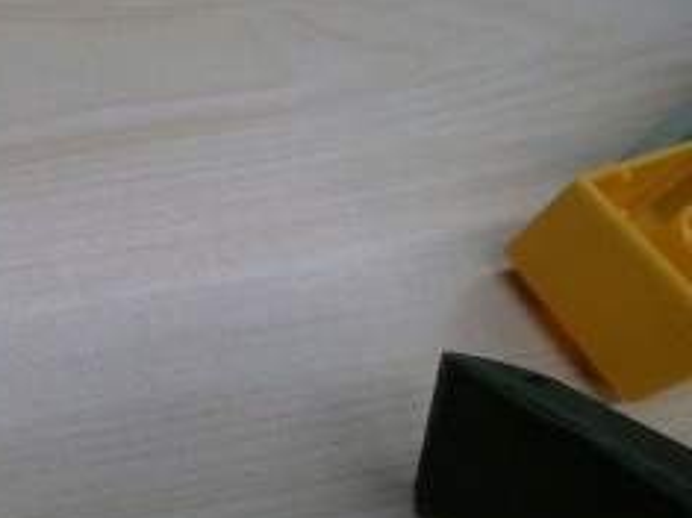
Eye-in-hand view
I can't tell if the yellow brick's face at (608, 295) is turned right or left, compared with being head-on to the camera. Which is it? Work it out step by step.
Normal (right, down, forward): (-0.77, 0.21, -0.60)
Result: Left

